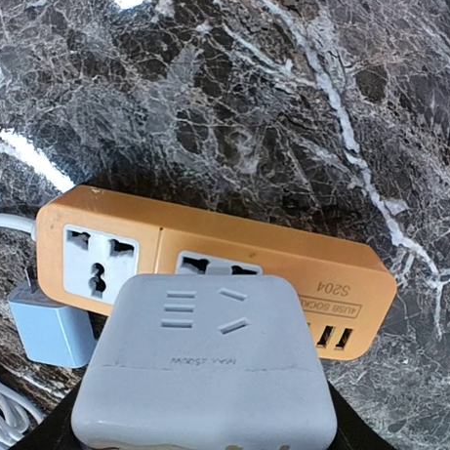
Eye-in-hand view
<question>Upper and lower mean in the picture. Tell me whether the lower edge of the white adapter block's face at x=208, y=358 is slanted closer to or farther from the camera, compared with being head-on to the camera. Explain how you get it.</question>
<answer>Normal (right, down, forward): (0.06, -0.90, -0.44)
Result: closer</answer>
